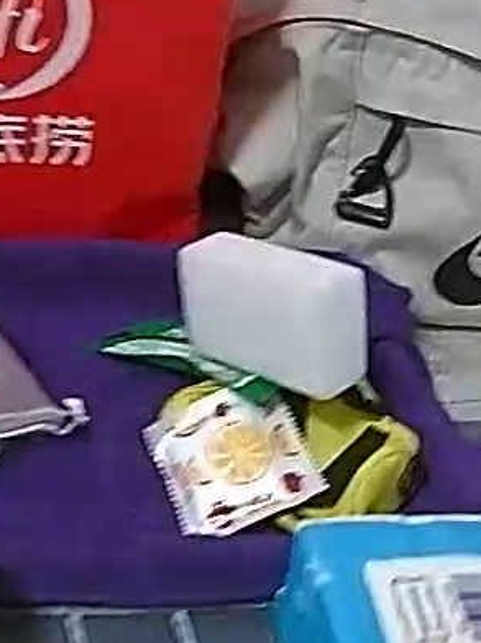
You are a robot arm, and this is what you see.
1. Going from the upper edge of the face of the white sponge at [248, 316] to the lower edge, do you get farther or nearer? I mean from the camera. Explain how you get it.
Normal (right, down, forward): (-0.62, 0.21, -0.76)
Result: Farther.
